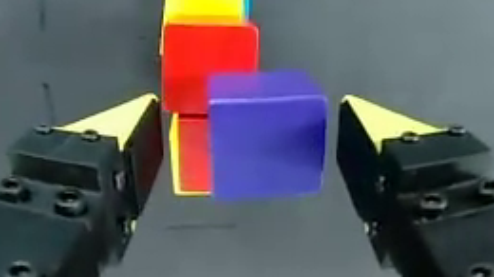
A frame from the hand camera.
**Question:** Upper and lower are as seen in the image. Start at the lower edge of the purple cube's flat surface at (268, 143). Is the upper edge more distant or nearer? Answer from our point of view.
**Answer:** Nearer

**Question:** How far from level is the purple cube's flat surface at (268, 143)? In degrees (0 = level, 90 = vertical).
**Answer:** 4 deg

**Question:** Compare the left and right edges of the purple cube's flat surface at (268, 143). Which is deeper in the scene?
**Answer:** Right

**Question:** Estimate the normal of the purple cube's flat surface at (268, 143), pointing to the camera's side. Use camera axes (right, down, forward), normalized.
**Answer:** x=0.10, y=0.44, z=-0.89

